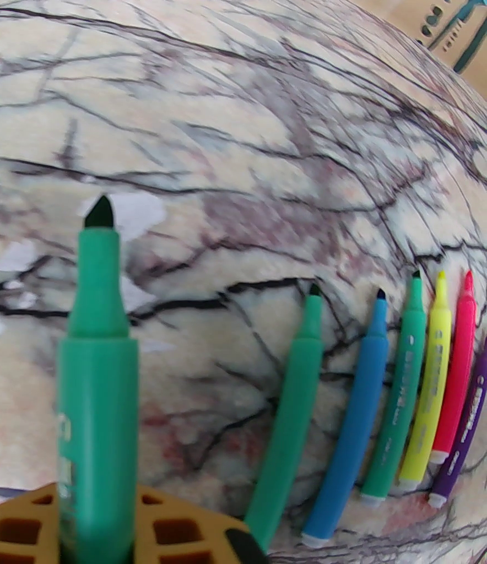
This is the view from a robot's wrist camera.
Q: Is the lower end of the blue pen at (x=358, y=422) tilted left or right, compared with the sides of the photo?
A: Left
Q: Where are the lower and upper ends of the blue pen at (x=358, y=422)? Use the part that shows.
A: (x=310, y=547) and (x=380, y=289)
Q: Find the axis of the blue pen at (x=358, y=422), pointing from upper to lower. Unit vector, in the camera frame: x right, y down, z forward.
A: x=-0.23, y=0.90, z=-0.38
